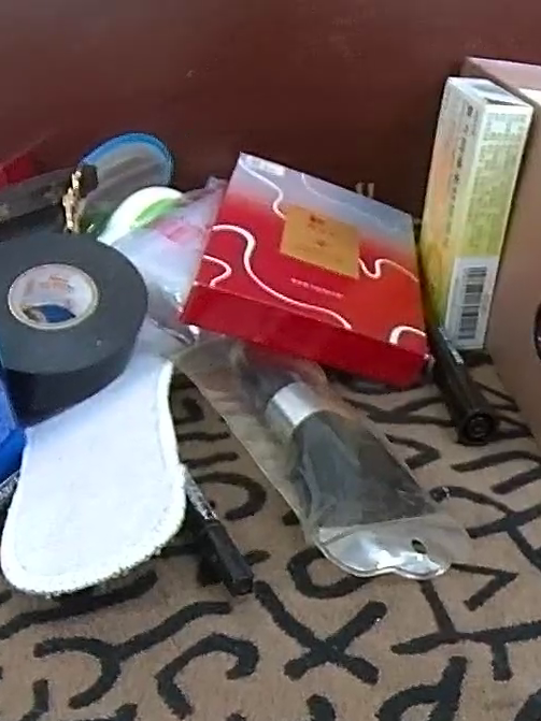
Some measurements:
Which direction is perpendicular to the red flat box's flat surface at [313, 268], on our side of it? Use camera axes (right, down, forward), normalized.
x=0.35, y=-0.75, z=-0.56
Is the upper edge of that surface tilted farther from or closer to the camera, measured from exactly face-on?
Farther
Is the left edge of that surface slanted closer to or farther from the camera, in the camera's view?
Closer
